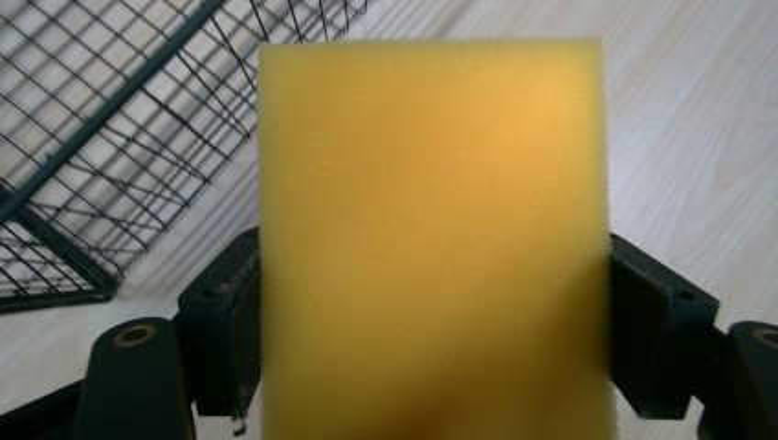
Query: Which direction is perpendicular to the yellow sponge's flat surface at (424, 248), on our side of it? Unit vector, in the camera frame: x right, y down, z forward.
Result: [0.00, 0.01, -1.00]
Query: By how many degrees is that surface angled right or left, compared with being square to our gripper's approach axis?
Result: 0 deg.
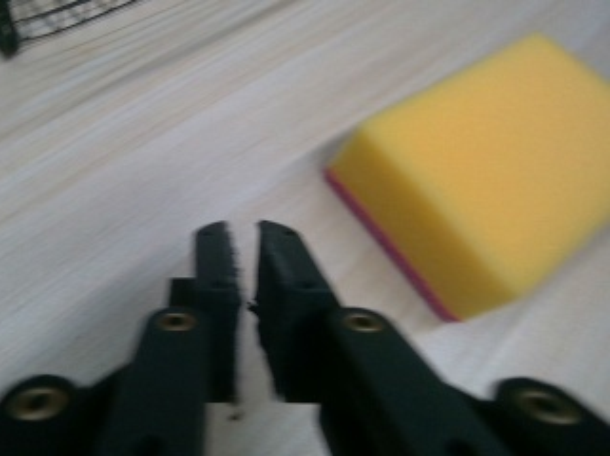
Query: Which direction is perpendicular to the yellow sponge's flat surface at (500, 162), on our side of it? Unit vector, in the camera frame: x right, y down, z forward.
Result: [0.33, -0.42, -0.84]
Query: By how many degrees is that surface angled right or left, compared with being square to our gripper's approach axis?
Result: 10 deg right.
